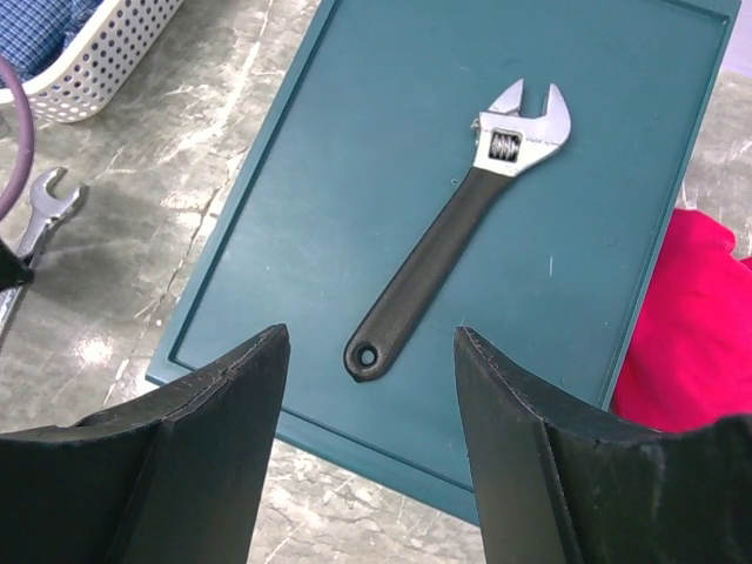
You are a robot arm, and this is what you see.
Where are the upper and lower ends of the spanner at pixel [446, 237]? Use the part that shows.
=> [548, 81] and [353, 379]
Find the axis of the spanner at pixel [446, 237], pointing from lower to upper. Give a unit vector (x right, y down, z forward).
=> (0.55, -0.83, 0.05)
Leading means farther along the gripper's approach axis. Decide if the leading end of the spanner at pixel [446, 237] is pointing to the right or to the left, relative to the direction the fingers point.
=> Right
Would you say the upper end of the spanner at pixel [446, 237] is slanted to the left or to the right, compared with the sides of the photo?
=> Right
